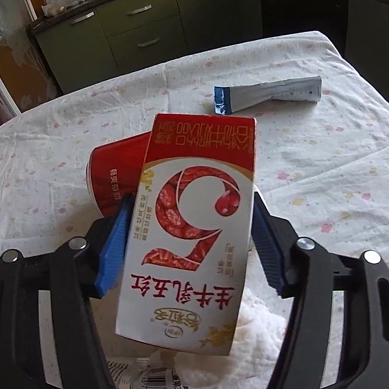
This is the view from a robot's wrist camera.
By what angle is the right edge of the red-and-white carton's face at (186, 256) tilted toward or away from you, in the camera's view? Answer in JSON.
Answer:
{"direction": "toward", "degrees": 7}
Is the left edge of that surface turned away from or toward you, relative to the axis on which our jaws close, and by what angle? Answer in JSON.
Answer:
{"direction": "away", "degrees": 6}
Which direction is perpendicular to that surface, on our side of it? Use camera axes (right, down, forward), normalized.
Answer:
[-0.09, -0.28, -0.96]
